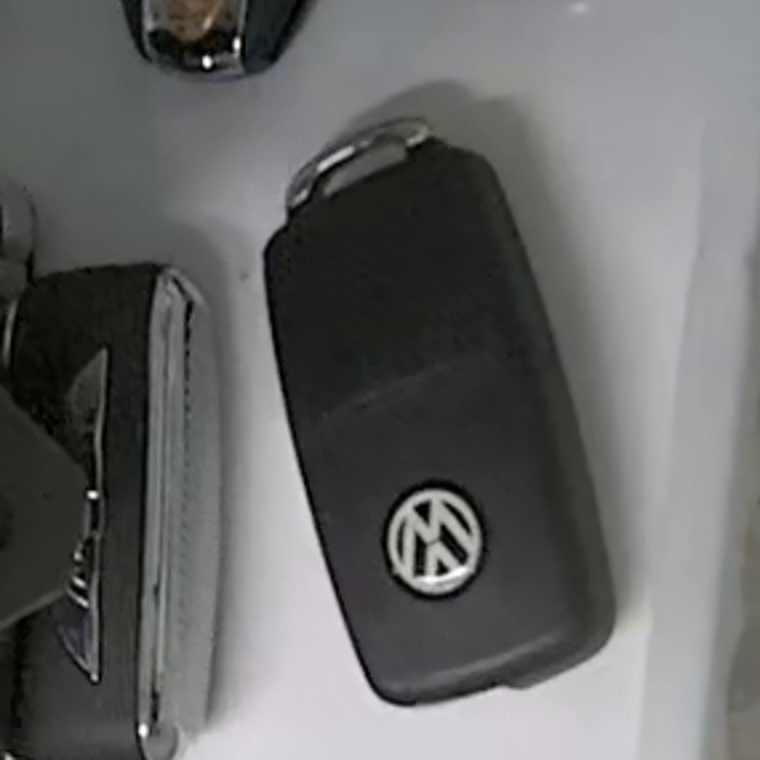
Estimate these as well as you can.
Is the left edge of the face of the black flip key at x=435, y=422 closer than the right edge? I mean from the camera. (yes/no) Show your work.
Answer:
Normal (right, down, forward): x=-0.33, y=-0.15, z=-0.93
Result: no
